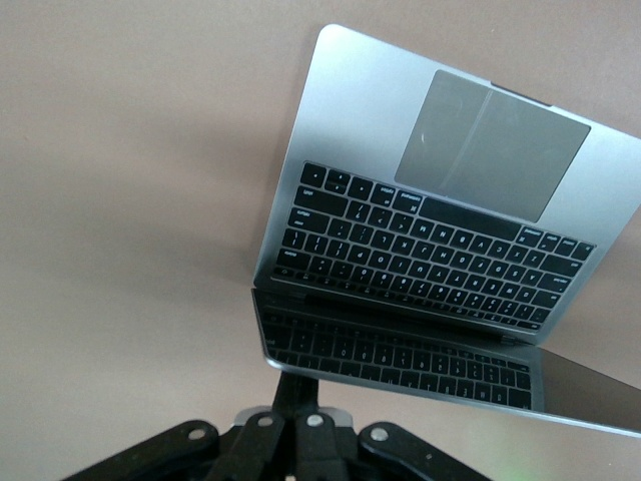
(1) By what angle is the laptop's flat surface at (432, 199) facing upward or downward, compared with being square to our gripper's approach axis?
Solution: 22 deg downward
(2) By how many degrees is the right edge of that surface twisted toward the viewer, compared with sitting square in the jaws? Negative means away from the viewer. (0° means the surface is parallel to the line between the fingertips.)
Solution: -5
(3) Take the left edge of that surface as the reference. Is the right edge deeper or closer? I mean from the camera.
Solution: Deeper
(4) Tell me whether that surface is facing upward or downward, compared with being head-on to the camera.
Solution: Downward
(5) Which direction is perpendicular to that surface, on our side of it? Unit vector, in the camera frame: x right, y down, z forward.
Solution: (0.09, 0.44, -0.89)
